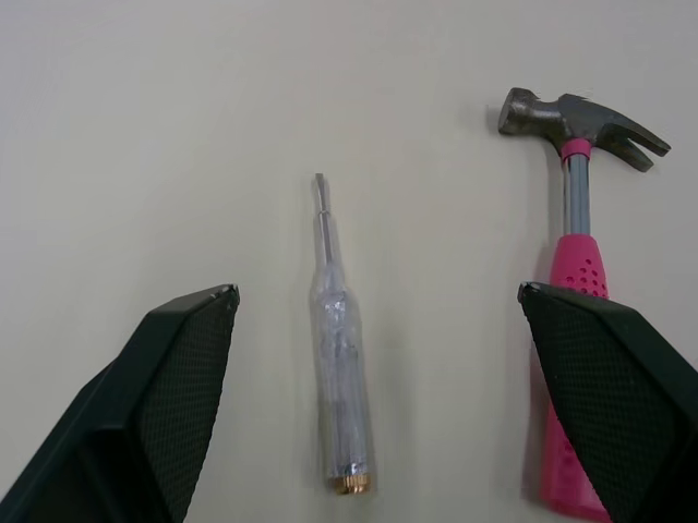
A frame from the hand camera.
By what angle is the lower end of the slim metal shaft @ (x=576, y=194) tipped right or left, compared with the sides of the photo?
1° right
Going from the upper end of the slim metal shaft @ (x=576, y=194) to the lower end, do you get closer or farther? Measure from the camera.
closer
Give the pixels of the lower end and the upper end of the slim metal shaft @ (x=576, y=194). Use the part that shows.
(x=577, y=234) and (x=576, y=154)
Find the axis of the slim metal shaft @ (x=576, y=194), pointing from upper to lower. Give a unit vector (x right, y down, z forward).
x=-0.25, y=0.84, z=-0.48
